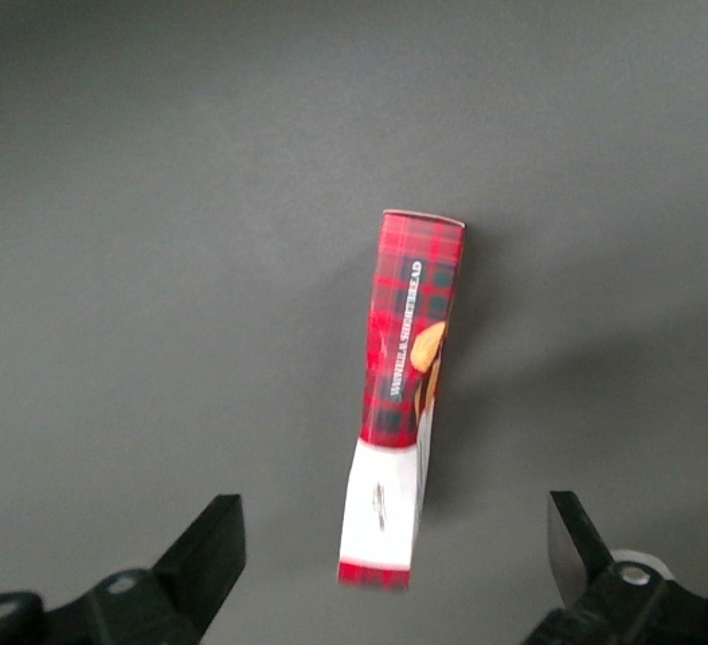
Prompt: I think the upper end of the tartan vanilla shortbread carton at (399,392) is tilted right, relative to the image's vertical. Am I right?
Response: yes

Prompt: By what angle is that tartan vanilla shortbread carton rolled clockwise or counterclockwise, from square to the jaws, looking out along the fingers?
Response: 9 degrees clockwise

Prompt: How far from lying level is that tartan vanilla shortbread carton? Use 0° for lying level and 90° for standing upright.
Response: 3 degrees

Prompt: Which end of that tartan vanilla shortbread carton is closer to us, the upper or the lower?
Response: the upper end

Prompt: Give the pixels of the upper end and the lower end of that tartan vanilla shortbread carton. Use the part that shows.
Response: (424,213) and (371,586)

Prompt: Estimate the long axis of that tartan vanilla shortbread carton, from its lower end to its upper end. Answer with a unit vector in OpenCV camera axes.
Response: (0.11, -0.96, -0.25)

